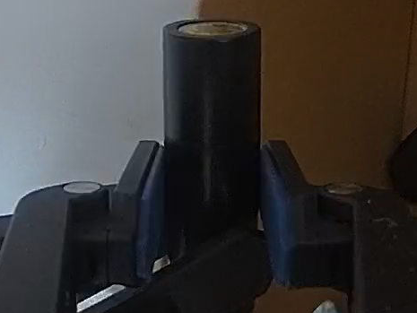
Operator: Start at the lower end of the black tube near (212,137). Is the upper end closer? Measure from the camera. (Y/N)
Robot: Y
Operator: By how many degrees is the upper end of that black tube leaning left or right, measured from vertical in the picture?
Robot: 3 deg right
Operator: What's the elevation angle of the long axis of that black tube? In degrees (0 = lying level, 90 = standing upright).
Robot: 16 deg
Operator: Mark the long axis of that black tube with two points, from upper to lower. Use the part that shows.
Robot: (217,20) and (207,254)
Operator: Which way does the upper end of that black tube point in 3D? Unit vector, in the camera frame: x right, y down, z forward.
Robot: (0.04, -0.95, -0.31)
